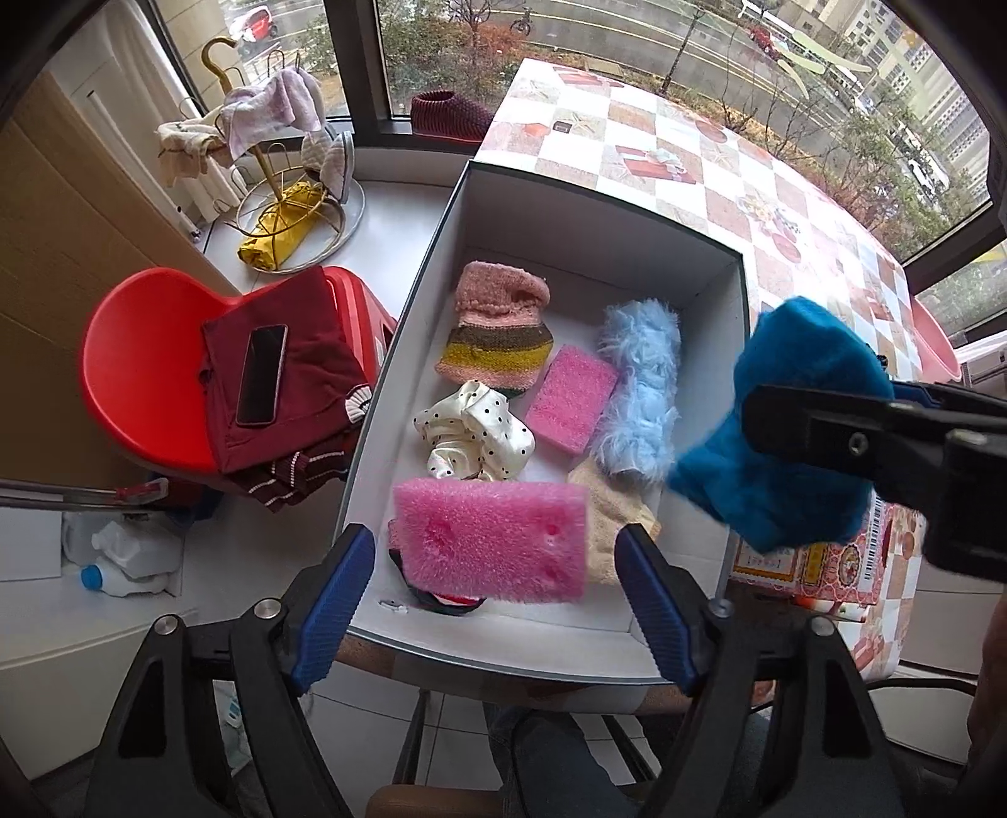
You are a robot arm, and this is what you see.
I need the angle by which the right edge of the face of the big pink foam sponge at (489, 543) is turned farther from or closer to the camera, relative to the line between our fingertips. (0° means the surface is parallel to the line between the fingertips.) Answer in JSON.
{"direction": "closer", "degrees": 3}
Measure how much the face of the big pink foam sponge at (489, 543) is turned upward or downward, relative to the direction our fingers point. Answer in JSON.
{"direction": "up", "degrees": 9}
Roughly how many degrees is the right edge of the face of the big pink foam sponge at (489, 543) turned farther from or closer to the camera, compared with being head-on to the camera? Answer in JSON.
{"direction": "closer", "degrees": 3}
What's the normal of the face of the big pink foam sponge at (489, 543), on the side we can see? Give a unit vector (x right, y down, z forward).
(-0.01, 0.06, -1.00)
